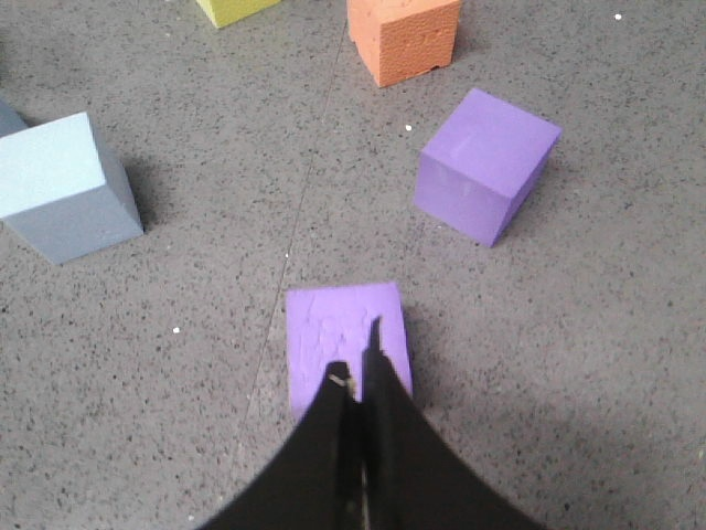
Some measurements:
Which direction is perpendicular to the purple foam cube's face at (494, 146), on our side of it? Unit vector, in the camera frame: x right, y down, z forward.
[-0.01, -0.43, -0.90]
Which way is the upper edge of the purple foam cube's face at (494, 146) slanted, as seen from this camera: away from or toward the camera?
Away from the camera.
